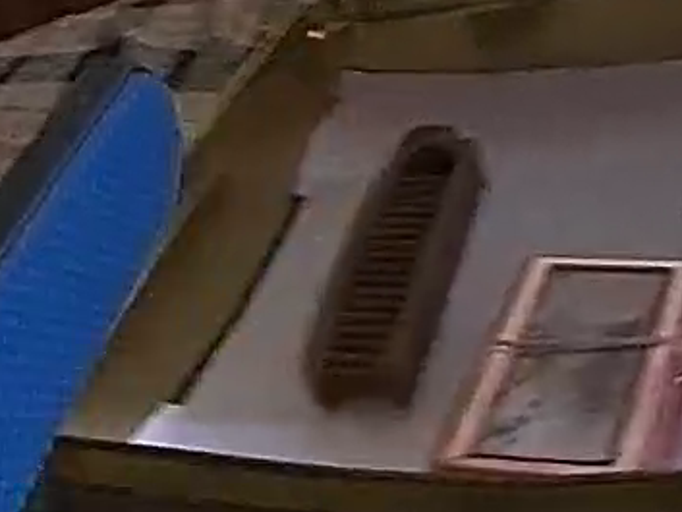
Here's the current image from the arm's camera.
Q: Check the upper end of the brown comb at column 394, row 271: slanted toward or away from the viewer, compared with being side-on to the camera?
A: Away from the viewer
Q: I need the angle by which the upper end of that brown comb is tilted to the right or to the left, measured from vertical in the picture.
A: 20° to the right
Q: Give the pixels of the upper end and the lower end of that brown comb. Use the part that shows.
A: column 446, row 128 and column 343, row 412
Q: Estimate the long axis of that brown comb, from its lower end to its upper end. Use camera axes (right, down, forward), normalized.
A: (0.28, -0.65, 0.71)
